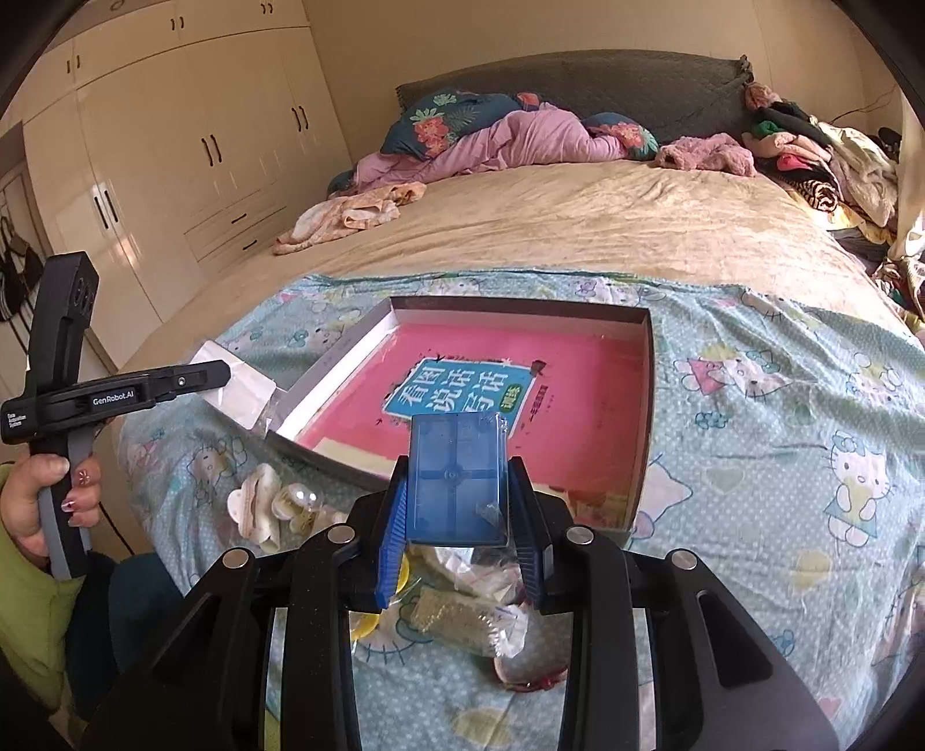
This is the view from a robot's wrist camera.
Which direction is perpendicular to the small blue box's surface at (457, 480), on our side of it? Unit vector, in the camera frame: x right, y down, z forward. [-0.16, -0.41, -0.90]
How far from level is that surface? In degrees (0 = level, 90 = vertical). 25°.
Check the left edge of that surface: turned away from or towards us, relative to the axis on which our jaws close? Away from us.
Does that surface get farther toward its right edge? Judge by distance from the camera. No.
